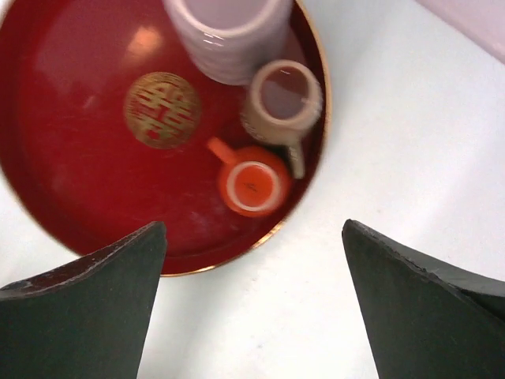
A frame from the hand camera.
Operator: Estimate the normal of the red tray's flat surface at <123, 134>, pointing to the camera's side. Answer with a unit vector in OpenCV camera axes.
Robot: (-0.01, 0.08, -1.00)
